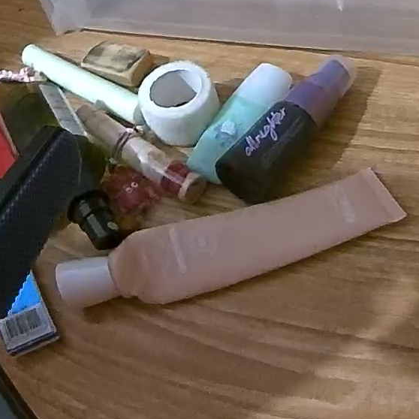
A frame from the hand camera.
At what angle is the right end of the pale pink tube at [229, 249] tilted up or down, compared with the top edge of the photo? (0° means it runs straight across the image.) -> up by 16°
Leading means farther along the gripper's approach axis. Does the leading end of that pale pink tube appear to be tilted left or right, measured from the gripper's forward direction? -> right
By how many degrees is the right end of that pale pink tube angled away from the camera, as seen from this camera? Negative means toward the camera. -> 0
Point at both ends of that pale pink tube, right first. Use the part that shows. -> [395, 189] and [57, 287]
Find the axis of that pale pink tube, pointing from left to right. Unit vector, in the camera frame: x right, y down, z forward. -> (0.96, -0.29, -0.02)
